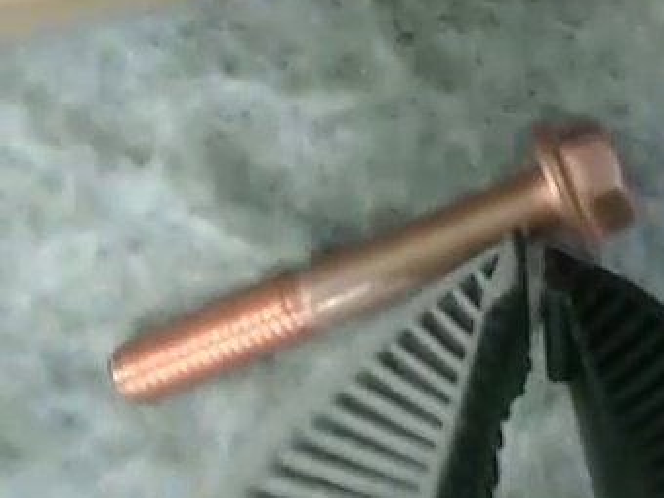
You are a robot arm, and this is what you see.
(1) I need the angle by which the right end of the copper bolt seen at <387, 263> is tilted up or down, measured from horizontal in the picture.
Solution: up by 25°
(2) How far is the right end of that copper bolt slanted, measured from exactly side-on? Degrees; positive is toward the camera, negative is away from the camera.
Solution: 15
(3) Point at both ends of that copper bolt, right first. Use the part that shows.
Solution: <618, 156> and <114, 389>
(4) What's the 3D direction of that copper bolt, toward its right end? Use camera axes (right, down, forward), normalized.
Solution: (0.87, -0.41, -0.28)
